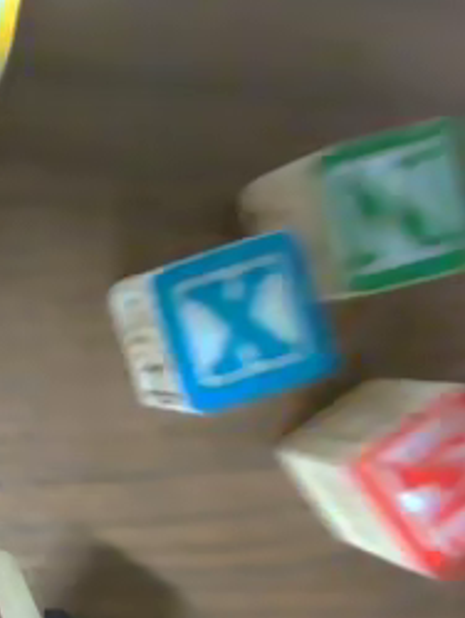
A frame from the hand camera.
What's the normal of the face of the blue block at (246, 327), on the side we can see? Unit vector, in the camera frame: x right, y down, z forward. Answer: (0.39, -0.05, -0.92)
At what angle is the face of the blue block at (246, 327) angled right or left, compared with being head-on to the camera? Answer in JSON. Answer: {"direction": "right", "degrees": 24}
